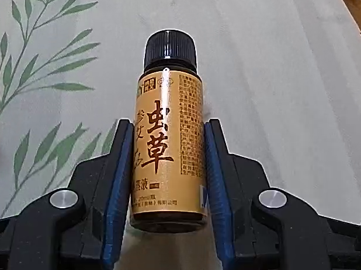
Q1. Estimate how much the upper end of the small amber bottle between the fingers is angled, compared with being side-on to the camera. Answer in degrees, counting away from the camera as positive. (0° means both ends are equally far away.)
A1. 30

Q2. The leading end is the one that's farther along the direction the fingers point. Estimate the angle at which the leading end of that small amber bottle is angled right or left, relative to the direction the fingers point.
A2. 2 deg right

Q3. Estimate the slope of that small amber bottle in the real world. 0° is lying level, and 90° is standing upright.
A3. 1 deg

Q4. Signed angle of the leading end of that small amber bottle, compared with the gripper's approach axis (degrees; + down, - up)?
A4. -34

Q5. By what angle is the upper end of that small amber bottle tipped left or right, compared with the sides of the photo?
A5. 2 deg right

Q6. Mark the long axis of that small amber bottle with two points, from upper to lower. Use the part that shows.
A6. (173, 29) and (165, 232)

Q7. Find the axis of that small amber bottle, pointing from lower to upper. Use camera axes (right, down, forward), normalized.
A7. x=0.02, y=-0.89, z=0.45

